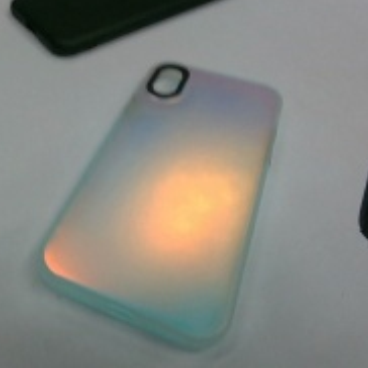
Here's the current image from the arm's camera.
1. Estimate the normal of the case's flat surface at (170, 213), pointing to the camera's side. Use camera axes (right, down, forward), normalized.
[0.14, -0.61, -0.78]
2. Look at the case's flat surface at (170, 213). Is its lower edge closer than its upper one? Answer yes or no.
Yes.
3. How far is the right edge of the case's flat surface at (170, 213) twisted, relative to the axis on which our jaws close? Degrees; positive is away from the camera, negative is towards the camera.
0
